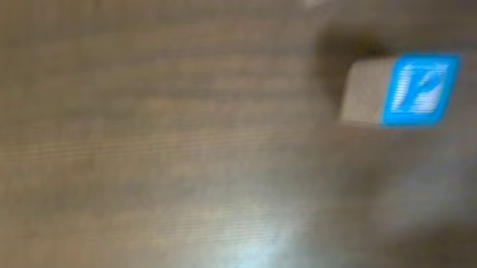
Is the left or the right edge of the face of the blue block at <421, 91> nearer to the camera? left
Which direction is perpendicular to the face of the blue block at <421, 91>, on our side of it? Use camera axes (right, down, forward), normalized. [0.38, 0.15, -0.91]
